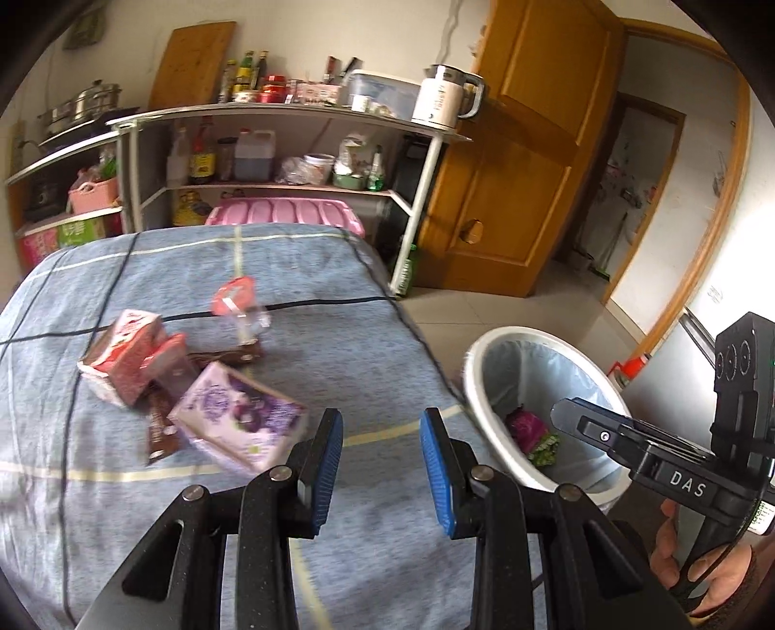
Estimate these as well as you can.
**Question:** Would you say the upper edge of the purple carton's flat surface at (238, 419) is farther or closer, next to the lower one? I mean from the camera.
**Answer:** farther

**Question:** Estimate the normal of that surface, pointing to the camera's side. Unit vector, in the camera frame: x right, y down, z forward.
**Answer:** [0.21, -0.74, -0.64]

